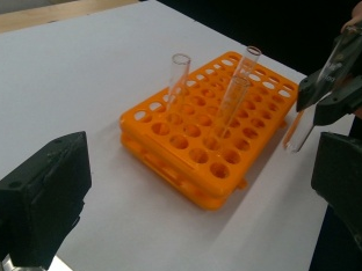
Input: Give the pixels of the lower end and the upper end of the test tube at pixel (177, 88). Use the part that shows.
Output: (171, 121) and (183, 53)
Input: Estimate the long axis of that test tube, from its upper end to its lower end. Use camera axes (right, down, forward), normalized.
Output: x=-0.13, y=0.58, z=0.80
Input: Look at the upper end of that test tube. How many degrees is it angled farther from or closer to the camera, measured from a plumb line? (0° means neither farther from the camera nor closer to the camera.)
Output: 8 deg closer
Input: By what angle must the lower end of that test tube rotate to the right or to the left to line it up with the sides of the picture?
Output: turn it 10 deg right
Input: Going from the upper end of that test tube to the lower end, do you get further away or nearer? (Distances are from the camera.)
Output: further away
